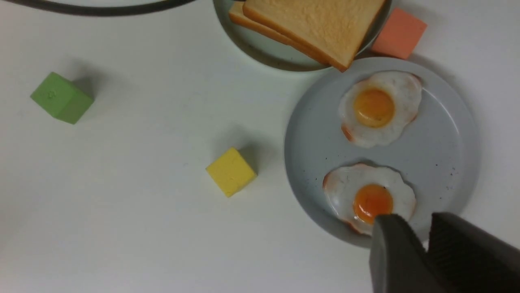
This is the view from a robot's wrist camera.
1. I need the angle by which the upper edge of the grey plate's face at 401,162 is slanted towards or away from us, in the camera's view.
5° away.
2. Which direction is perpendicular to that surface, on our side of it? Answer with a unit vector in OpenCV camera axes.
(-0.07, -0.12, -0.99)
